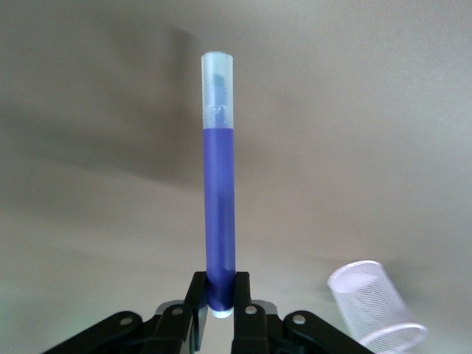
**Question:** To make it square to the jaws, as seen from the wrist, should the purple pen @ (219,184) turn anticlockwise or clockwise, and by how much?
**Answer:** Turn it anticlockwise by 1°

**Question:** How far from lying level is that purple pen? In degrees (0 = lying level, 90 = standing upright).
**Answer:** 33°

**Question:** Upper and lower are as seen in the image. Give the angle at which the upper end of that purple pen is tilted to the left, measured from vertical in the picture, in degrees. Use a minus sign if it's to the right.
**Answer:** 0

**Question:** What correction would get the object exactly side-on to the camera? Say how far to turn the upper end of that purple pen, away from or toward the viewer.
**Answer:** Turn it away from the viewer by 7°

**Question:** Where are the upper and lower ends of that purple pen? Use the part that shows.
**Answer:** (219,52) and (219,317)

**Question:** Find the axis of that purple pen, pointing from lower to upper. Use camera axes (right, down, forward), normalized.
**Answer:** x=0.00, y=-1.00, z=-0.08

